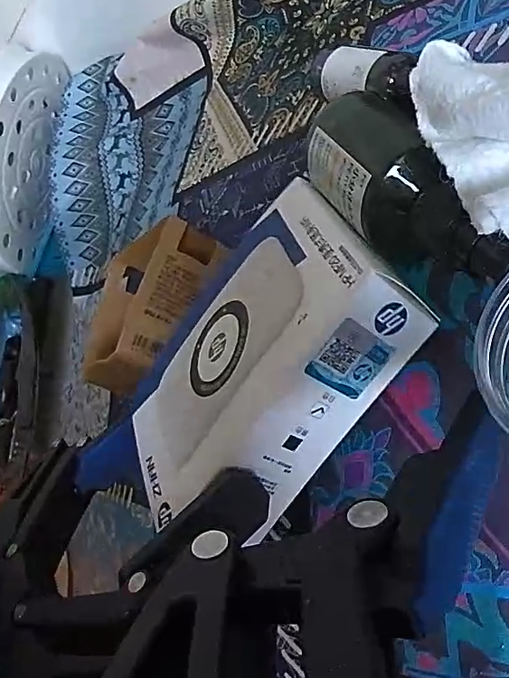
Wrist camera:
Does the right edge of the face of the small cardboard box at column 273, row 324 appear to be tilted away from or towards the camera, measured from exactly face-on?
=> towards
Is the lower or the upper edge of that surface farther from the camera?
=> the upper edge
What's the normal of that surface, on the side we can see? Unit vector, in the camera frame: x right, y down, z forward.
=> [-0.77, -0.33, -0.54]
